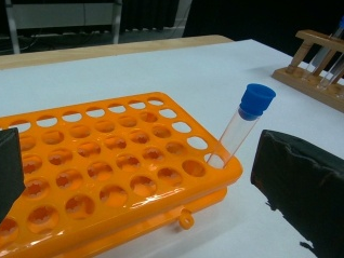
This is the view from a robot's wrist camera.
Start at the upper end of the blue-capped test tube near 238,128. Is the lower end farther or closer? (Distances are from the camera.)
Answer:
Farther
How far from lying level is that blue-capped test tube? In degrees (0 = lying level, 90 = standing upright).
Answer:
88 degrees
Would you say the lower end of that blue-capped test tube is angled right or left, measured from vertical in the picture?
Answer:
Left
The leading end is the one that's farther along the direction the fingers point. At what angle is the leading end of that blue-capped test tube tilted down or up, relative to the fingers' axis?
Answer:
Down by 65 degrees
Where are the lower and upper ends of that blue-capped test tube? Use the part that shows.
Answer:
214,167 and 265,86
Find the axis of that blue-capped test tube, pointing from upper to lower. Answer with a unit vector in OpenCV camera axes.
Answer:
x=-0.27, y=0.73, z=0.63
